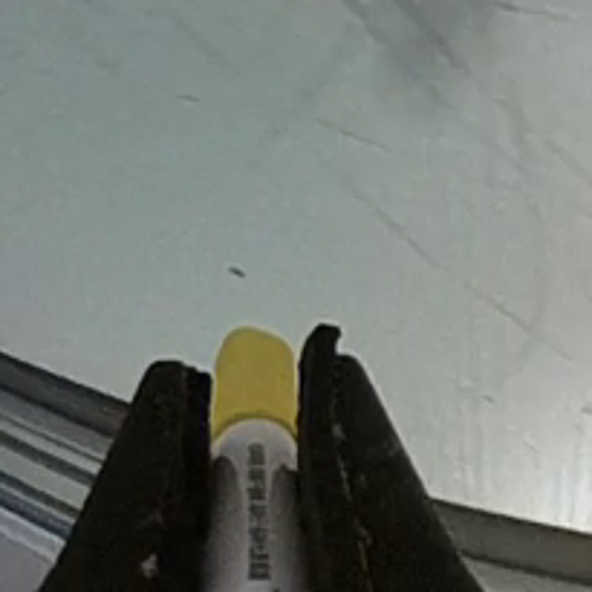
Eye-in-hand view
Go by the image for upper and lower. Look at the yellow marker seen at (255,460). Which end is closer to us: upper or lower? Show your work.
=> Ends: upper (256,330); lower (255,591)
Axis, lower to upper (right, down, forward): x=-0.03, y=-0.57, z=0.82
Result: Lower
